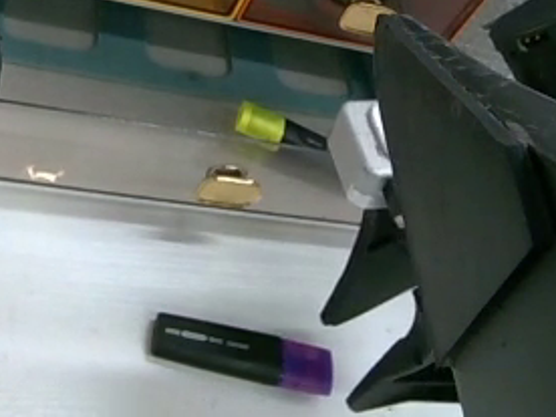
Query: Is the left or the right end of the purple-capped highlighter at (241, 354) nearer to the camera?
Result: the left end
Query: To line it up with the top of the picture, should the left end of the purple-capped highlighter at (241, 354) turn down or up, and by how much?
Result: turn it 14 degrees down
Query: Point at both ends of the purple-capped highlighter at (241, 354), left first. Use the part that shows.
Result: (151, 331) and (333, 378)
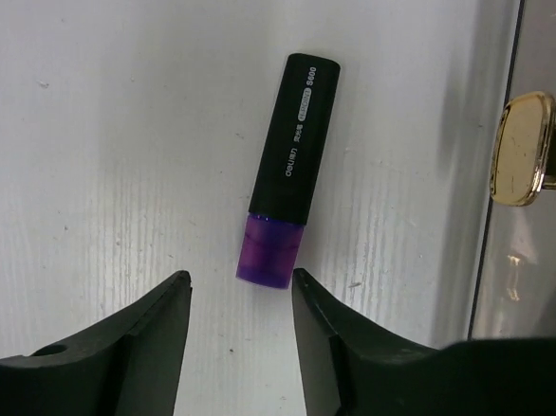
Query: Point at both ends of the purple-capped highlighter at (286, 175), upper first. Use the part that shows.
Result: (317, 57) and (258, 284)
